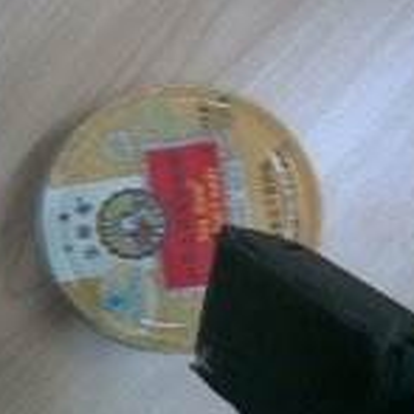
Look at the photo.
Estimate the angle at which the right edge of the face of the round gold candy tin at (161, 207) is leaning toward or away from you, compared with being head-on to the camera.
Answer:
away by 13 deg
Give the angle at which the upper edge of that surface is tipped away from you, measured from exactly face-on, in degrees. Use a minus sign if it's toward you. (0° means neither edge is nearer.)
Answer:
5
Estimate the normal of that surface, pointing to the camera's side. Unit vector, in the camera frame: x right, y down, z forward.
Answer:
(0.29, -0.09, -0.95)
